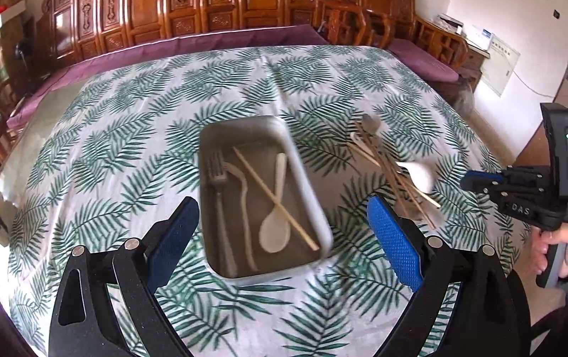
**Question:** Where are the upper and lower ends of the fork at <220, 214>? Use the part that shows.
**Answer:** <215, 149> and <230, 278>

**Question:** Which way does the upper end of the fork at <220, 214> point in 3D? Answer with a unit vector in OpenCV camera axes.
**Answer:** (-0.25, -0.82, 0.52)

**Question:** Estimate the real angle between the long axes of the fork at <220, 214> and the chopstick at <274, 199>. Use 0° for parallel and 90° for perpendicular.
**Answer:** 22°

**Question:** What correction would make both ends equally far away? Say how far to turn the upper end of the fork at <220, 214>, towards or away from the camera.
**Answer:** turn it towards the camera by 28°

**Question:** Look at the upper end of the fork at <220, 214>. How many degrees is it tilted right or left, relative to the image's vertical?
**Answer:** left by 7°

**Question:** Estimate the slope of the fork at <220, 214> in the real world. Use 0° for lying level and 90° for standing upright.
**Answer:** 1°

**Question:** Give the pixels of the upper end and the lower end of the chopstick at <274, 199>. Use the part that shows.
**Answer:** <233, 147> and <318, 250>

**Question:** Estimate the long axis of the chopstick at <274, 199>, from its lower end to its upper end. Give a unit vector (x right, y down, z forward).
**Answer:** (-0.59, -0.65, 0.48)

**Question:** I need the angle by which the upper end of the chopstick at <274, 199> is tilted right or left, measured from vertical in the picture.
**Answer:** left by 40°

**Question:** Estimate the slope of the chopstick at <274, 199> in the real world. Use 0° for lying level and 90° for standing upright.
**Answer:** 3°

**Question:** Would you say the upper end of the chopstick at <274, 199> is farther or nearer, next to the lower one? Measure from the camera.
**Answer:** farther

